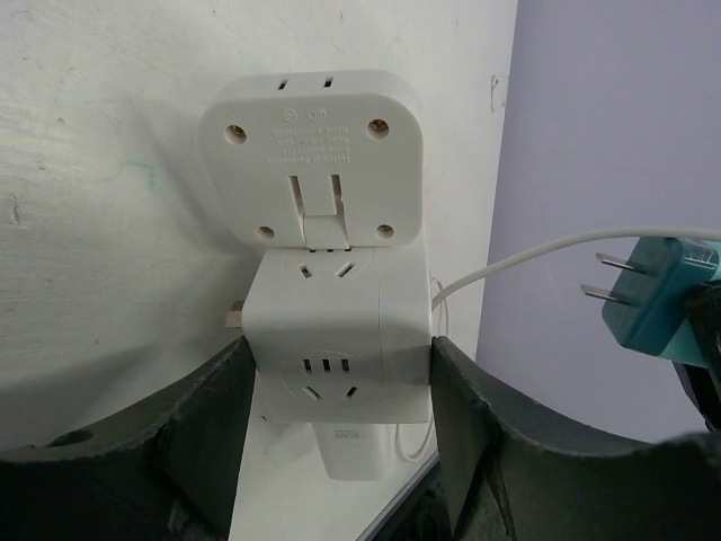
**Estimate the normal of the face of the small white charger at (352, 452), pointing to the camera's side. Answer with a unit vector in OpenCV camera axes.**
(-0.03, 0.61, -0.79)

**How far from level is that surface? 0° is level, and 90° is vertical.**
66°

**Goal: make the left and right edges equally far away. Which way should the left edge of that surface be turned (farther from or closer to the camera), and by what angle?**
Turn it closer to the camera by 5°

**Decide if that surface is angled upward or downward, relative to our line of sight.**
Downward

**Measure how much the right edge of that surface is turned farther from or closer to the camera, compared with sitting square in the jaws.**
Closer to the camera by 2°

